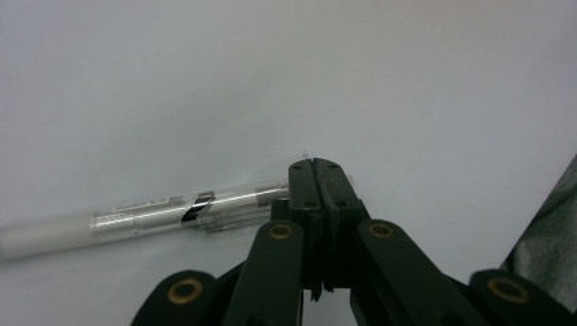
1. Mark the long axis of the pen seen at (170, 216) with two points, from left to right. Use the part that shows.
(0, 242) and (290, 198)
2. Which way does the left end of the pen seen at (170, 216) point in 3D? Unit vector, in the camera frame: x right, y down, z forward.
(-0.99, 0.14, -0.08)
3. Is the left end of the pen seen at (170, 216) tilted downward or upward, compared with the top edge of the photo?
downward
